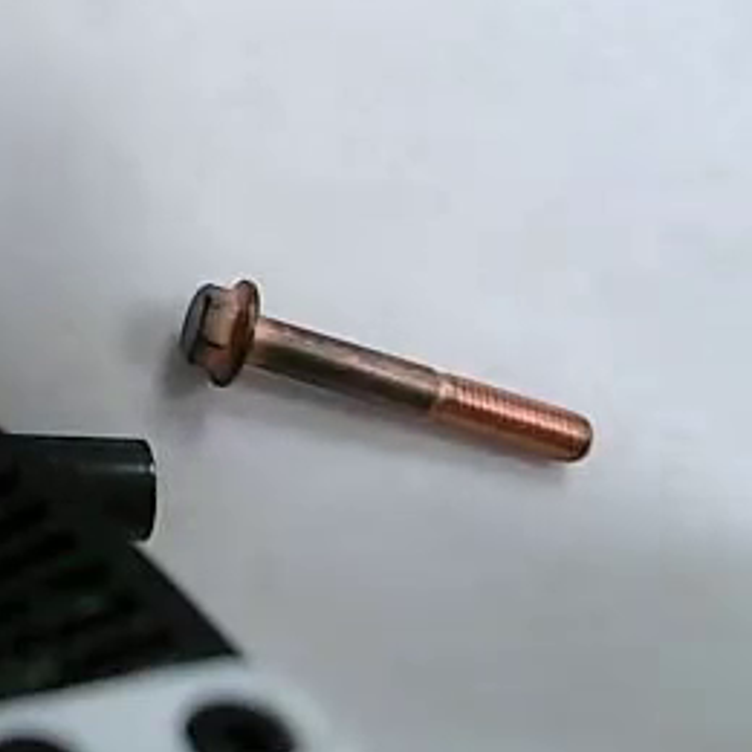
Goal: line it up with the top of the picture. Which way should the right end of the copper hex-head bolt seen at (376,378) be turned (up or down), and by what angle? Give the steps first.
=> Ends: right (591,442); left (184,320)
Result: Turn it 17 deg up
